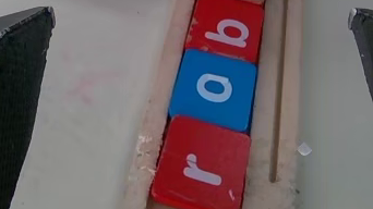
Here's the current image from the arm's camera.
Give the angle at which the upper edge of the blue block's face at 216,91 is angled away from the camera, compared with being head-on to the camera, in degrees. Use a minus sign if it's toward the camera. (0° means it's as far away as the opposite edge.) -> 25
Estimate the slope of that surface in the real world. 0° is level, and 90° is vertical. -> 2 degrees
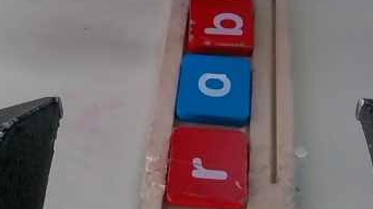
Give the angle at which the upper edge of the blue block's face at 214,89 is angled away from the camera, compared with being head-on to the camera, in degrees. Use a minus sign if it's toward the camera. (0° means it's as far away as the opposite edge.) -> 30
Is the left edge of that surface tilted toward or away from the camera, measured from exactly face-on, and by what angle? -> Toward the camera by 3 degrees
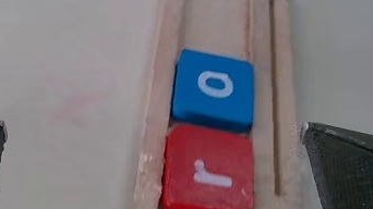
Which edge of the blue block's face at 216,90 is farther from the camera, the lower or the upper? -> The upper edge
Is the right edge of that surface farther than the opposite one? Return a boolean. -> True
